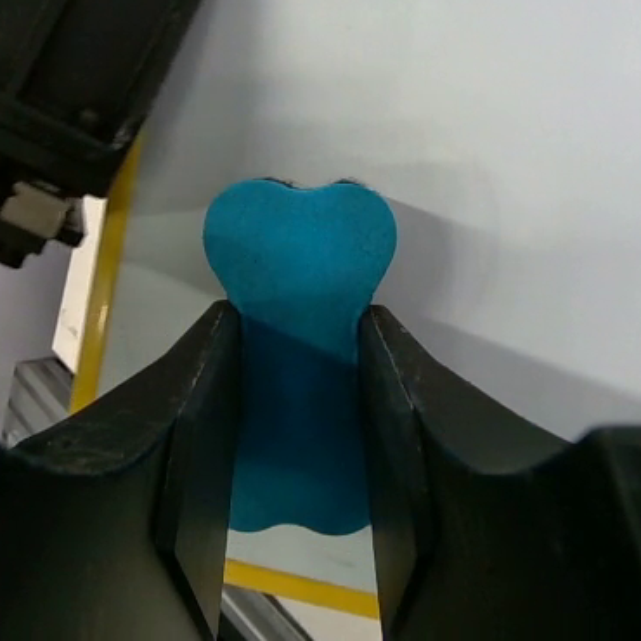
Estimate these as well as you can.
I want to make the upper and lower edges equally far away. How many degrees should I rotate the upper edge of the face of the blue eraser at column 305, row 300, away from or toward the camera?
Turn it away from the camera by 7°.

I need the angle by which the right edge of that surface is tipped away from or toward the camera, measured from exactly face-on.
0°.

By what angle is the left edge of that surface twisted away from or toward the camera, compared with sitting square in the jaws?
Away by 1°.

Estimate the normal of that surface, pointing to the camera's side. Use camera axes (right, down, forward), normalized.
[0.01, 0.15, -0.99]

